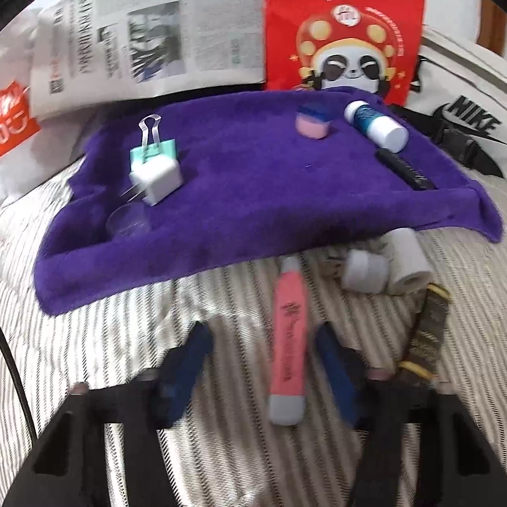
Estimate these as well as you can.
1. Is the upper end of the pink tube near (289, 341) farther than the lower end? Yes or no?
Yes.
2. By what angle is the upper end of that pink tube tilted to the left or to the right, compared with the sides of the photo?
2° to the right.
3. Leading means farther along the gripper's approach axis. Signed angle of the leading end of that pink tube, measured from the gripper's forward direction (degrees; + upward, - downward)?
45
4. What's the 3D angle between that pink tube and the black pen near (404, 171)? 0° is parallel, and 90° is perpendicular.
33°.
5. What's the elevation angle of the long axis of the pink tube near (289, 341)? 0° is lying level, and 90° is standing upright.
4°.
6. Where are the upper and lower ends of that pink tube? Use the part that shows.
(290, 256) and (286, 425)
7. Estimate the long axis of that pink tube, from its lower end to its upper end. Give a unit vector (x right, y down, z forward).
x=0.08, y=-0.84, z=0.53
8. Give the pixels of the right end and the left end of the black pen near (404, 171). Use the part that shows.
(432, 193) and (376, 150)
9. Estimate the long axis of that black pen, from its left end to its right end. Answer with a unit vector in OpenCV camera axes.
x=0.46, y=0.69, z=-0.56
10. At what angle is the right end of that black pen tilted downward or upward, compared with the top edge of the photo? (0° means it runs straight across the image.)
37° downward.
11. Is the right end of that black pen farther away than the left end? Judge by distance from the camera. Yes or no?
No.
